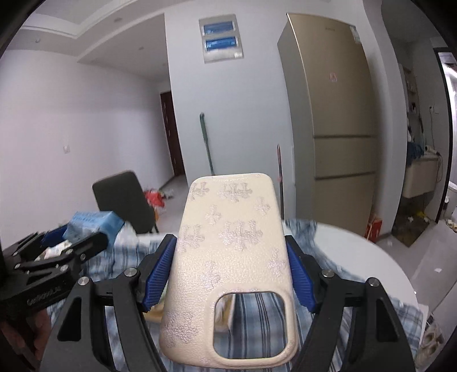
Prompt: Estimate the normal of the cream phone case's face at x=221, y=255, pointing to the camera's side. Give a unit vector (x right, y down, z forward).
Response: (-0.07, -0.77, -0.64)

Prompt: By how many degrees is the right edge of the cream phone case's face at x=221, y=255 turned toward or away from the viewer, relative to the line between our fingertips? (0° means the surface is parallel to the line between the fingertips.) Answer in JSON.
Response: {"direction": "toward", "degrees": 4}

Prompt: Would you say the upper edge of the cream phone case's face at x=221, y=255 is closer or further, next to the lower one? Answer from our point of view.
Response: Further.

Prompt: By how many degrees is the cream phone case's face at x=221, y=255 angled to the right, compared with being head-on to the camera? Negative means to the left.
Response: -6

